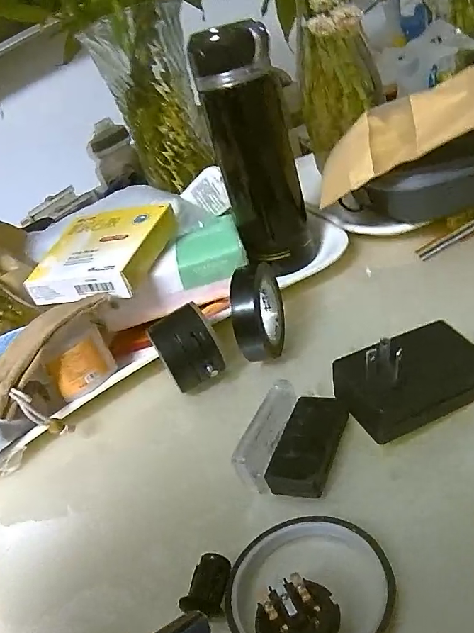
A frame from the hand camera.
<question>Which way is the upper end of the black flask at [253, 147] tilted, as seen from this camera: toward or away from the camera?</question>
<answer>toward</answer>
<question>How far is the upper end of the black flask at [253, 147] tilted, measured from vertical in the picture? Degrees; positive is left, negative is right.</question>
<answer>15</answer>
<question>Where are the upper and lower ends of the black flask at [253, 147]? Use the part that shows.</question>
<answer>[221, 25] and [286, 273]</answer>
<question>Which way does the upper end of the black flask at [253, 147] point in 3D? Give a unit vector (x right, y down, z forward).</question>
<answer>x=-0.30, y=-0.81, z=-0.50</answer>
